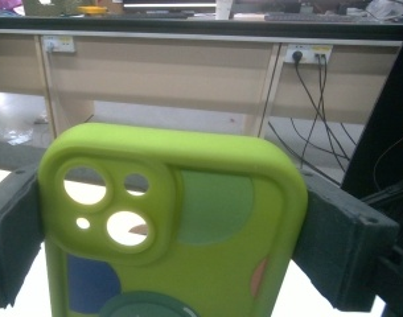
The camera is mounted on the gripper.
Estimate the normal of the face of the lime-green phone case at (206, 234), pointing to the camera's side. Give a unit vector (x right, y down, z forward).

x=0.11, y=0.28, z=-0.95

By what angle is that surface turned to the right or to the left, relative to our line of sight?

to the right by 8°

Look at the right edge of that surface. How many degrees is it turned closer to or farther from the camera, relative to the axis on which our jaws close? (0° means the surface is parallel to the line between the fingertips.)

closer to the camera by 7°

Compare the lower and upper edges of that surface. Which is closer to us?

the upper edge

